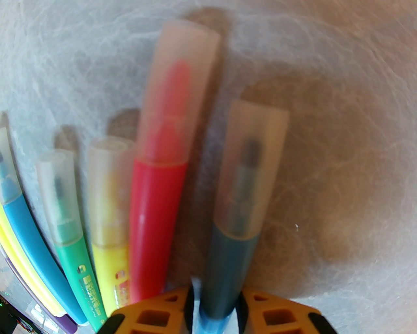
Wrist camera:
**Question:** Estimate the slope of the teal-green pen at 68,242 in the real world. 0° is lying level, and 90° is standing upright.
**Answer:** 2 deg

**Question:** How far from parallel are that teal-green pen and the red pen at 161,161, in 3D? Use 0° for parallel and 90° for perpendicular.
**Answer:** 7 deg

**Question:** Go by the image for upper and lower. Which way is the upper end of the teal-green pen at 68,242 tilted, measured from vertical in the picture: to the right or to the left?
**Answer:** left

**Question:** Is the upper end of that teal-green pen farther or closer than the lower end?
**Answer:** closer

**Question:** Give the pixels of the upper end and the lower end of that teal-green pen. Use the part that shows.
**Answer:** 52,150 and 104,329

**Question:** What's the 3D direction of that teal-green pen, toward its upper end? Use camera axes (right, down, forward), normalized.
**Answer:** [0.11, -0.95, -0.31]

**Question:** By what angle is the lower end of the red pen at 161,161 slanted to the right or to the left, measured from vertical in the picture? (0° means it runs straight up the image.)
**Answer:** left by 9 deg

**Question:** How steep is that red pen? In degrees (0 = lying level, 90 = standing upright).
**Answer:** 7 deg

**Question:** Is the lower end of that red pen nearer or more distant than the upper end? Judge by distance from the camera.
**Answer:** more distant

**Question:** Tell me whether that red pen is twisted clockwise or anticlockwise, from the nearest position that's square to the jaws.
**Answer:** clockwise

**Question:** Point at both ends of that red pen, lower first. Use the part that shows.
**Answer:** 147,304 and 193,22

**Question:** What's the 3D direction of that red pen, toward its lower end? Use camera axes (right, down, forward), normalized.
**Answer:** [-0.21, 0.95, 0.23]

